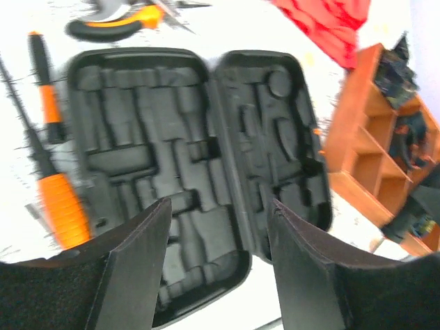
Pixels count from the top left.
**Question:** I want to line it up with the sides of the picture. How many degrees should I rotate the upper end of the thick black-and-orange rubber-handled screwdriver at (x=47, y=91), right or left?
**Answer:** turn it 13° right

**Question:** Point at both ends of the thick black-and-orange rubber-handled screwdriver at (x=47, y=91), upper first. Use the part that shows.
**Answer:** (x=33, y=31) and (x=59, y=143)

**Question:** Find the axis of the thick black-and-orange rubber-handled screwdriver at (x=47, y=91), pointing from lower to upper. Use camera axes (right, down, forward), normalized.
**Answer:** x=-0.22, y=-0.98, z=0.01

